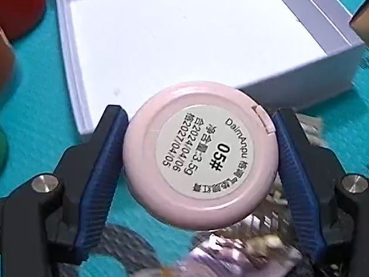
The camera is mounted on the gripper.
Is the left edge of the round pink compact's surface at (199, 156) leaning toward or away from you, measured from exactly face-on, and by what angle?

3° toward

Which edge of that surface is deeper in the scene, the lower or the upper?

upper

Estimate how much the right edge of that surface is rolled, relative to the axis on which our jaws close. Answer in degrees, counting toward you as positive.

-2

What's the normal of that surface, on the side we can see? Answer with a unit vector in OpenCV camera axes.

(0.01, -0.26, -0.97)

